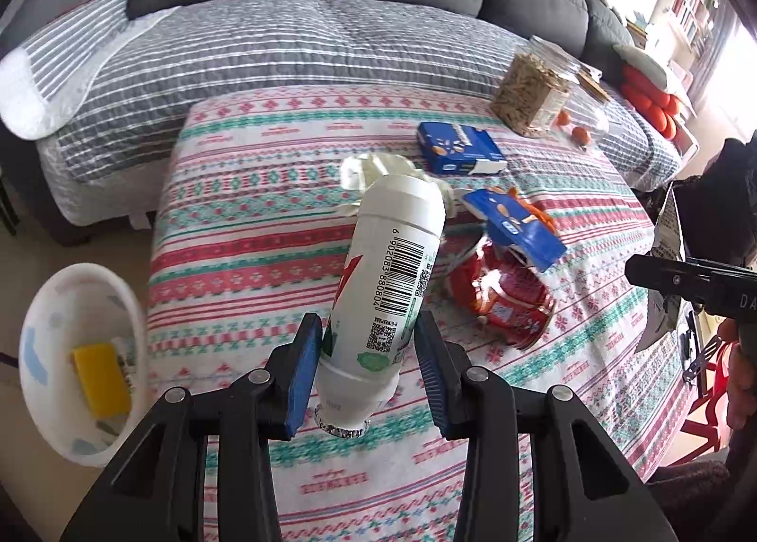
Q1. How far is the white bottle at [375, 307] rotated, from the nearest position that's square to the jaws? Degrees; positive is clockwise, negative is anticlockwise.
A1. 17

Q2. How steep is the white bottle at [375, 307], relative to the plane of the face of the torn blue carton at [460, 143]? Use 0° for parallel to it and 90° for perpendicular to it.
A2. 30°.

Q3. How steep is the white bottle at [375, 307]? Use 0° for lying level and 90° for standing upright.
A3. 33°.

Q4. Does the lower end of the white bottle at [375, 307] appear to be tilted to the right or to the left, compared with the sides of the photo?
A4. Left.

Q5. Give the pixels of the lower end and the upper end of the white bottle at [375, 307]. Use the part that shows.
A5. [334, 435] and [413, 177]

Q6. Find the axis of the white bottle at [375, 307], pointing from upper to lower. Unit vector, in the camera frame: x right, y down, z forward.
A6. (-0.29, 0.96, 0.06)

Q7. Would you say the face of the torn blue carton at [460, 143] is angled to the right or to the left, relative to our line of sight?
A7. Right.

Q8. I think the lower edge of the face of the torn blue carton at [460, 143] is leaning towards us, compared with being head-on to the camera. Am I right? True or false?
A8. True.

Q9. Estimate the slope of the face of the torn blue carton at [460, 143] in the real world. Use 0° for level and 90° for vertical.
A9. 3°.

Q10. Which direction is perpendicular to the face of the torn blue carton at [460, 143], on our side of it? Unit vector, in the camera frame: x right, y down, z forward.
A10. (0.20, -0.40, -0.89)

